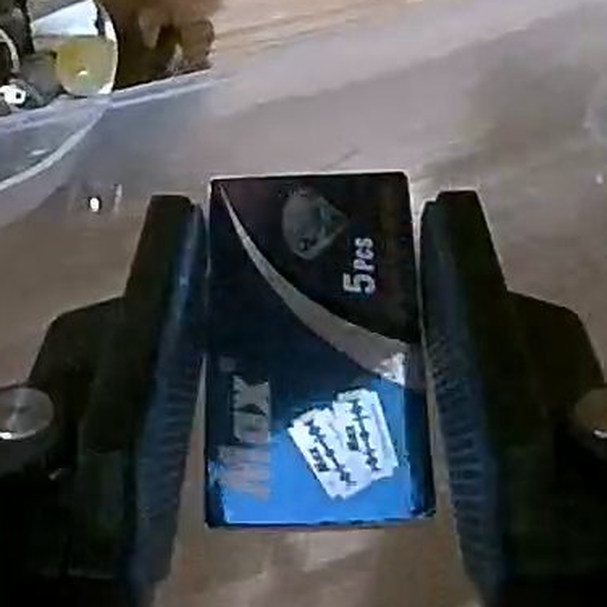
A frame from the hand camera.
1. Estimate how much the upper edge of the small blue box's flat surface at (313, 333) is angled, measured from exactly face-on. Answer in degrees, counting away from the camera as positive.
20
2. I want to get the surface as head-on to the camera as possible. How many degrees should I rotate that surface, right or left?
Turn it 1° left.
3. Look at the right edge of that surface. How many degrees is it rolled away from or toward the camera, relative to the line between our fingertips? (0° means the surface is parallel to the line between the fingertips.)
0°.
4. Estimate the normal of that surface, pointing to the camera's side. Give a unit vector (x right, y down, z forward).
[0.01, -0.36, -0.93]
